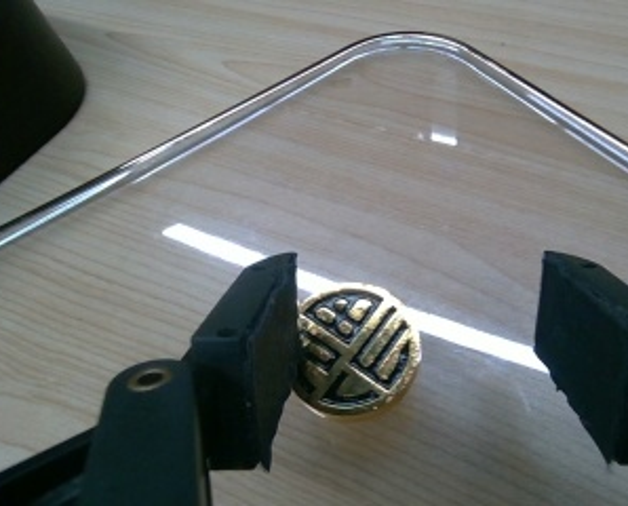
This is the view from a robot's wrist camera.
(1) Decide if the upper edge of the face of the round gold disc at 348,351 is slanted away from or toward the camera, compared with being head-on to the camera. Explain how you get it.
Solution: Normal (right, down, forward): (-0.22, -0.49, -0.84)
Result: away
